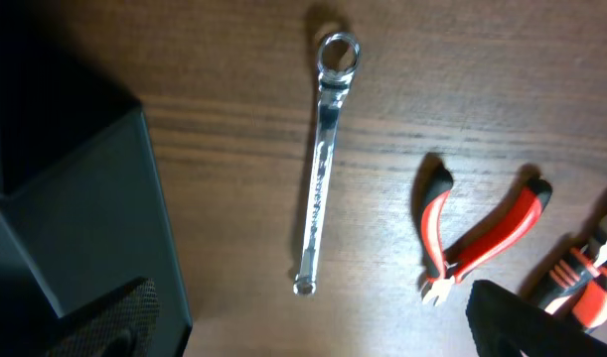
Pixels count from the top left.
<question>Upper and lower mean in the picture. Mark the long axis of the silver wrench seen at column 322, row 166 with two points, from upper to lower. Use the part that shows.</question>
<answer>column 340, row 32 and column 303, row 295</answer>
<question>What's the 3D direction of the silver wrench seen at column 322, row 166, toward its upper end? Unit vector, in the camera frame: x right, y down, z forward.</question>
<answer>[0.09, -0.85, -0.52]</answer>
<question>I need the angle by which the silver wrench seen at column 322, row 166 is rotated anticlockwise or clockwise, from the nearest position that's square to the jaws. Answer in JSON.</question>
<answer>{"direction": "clockwise", "degrees": 6}</answer>
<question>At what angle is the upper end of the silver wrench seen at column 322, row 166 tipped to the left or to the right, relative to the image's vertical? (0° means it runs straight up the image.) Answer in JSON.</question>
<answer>{"direction": "right", "degrees": 8}</answer>
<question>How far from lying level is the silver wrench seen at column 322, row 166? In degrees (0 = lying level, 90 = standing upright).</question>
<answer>1 degree</answer>
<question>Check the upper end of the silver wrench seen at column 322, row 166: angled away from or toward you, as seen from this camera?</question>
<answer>toward</answer>
